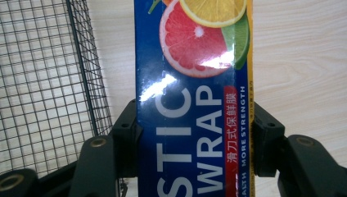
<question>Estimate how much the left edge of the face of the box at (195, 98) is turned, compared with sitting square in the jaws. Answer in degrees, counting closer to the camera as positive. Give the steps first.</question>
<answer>Normal (right, down, forward): x=-0.03, y=0.00, z=-1.00
Line between the fingertips: x=1.00, y=0.00, z=0.00
Result: -2</answer>
